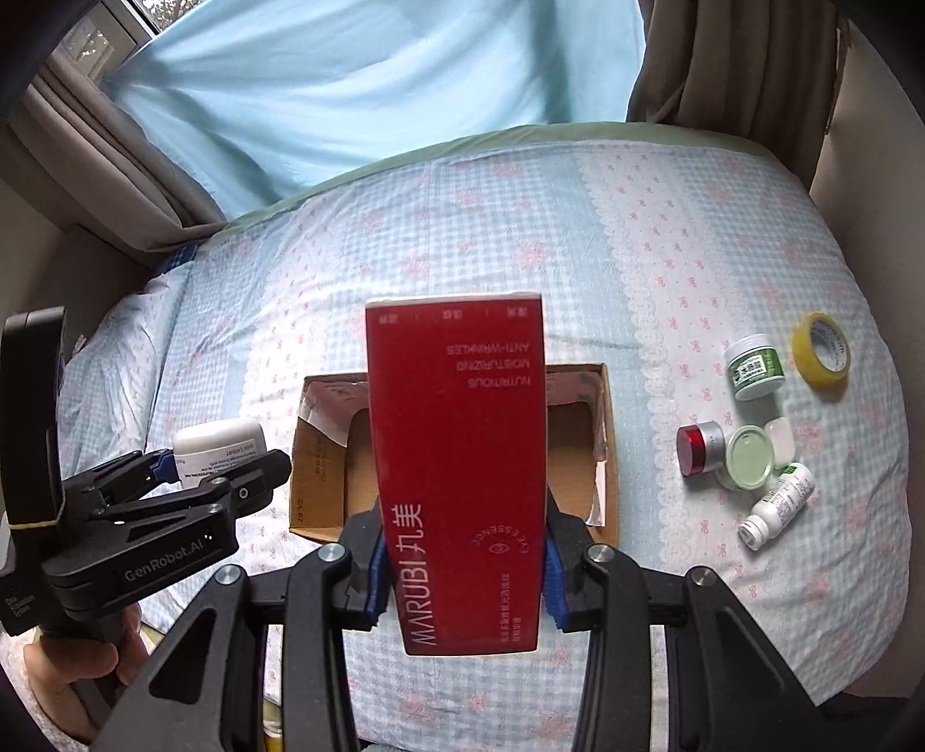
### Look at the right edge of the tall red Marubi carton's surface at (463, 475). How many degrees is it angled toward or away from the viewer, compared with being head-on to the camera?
0 degrees

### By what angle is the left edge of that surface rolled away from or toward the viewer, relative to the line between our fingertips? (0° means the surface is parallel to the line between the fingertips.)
0 degrees

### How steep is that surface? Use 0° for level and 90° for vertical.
26 degrees

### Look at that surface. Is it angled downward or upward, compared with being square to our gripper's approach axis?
up

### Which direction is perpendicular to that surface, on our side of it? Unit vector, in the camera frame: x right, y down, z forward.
[0.00, 0.04, -1.00]

